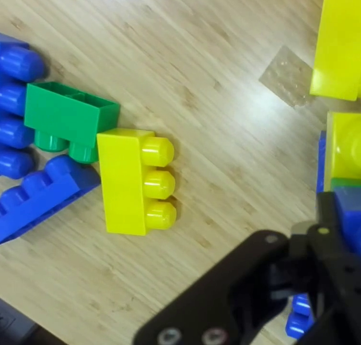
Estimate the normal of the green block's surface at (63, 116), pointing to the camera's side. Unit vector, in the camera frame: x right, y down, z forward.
[-0.37, 0.36, -0.86]
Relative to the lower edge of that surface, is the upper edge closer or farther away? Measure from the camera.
Closer
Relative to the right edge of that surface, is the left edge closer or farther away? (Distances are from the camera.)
Farther away
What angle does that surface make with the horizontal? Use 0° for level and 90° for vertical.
2°
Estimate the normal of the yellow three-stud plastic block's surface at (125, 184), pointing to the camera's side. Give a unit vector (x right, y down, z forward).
[-0.35, 0.34, -0.87]
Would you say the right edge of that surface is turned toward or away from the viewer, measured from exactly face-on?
Toward
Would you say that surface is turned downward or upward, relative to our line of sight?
Down
